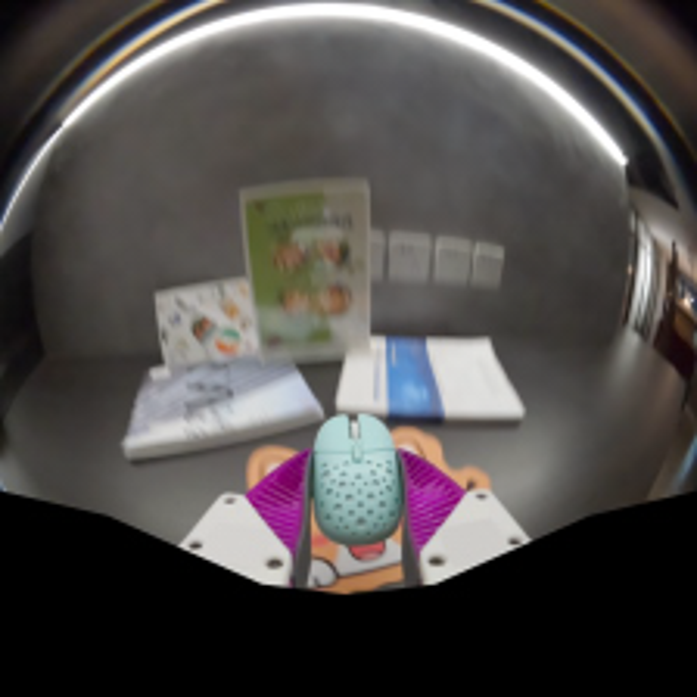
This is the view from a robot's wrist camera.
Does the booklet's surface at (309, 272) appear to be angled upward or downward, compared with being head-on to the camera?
Downward
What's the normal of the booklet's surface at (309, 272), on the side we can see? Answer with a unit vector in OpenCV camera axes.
[0.13, 0.45, -0.89]
